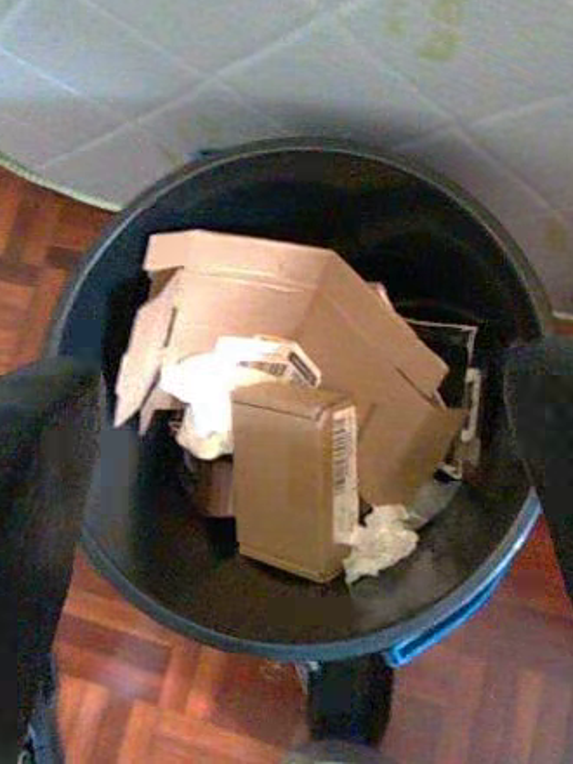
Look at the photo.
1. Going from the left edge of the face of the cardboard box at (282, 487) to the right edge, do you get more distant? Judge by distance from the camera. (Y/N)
N
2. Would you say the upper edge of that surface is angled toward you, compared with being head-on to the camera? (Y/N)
Y
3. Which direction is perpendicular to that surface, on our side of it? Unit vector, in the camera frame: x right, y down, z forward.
[-0.50, 0.15, -0.86]
